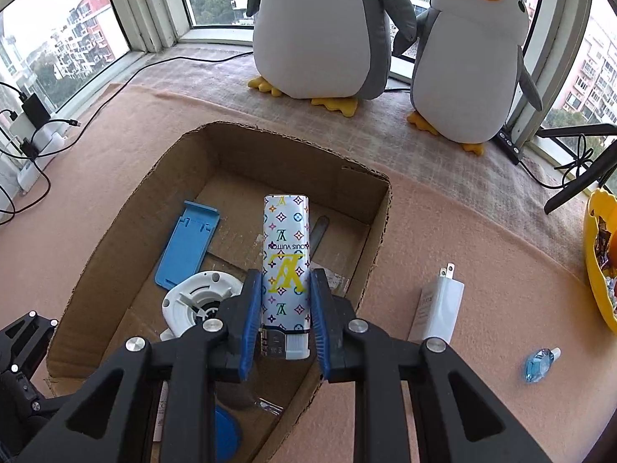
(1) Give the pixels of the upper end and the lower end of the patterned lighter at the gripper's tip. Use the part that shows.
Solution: (289, 194) and (282, 359)
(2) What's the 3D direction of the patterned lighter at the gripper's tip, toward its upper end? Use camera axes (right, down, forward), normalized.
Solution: (0.01, -0.95, 0.32)
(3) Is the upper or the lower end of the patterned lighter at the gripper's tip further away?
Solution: the upper end
